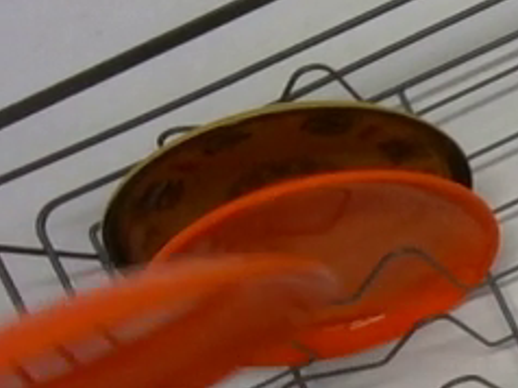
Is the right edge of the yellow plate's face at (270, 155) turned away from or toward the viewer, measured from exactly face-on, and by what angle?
Away by 7°
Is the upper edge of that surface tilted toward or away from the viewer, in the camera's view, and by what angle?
Toward by 45°
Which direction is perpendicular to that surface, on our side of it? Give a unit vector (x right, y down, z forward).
(0.09, 0.73, -0.68)
